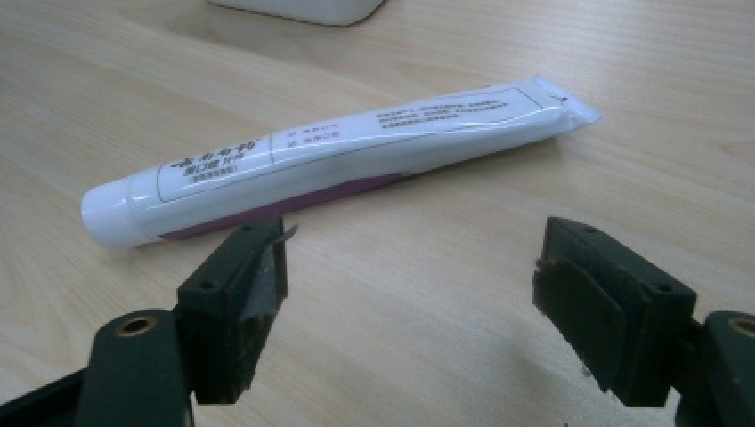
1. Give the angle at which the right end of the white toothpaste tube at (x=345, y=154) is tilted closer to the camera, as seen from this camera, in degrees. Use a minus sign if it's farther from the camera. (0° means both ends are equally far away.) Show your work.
Ends: right (x=595, y=89); left (x=85, y=224)
Axis, left to right (right, down, forward): x=0.96, y=-0.26, z=0.04
Result: 0
